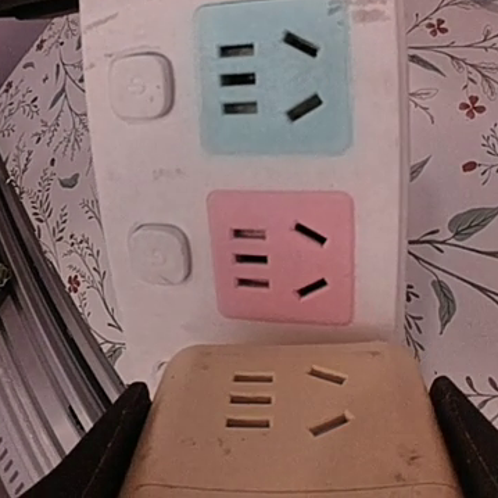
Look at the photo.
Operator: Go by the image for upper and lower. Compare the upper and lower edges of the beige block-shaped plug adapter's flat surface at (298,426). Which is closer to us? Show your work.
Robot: Normal (right, down, forward): x=-0.06, y=-0.89, z=-0.44
Result: lower
